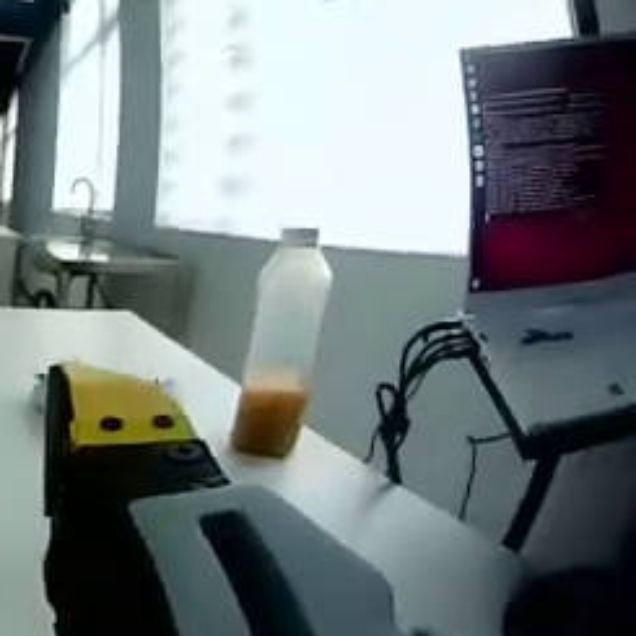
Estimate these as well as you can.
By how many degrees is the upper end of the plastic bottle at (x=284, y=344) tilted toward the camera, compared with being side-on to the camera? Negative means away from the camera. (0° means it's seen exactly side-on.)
10
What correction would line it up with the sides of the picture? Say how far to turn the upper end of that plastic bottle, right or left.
turn it 11° left
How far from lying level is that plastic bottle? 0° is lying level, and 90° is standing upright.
85°
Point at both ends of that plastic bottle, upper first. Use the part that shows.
(x=299, y=229) and (x=256, y=457)
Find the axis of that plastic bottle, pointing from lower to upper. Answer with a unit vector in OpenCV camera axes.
[0.10, -0.99, -0.11]
